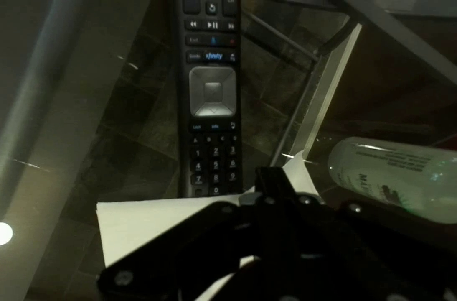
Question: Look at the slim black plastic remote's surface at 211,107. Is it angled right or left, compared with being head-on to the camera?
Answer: Right.

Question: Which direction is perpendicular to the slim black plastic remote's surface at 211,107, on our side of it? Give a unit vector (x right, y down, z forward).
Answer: [0.28, 0.21, -0.94]

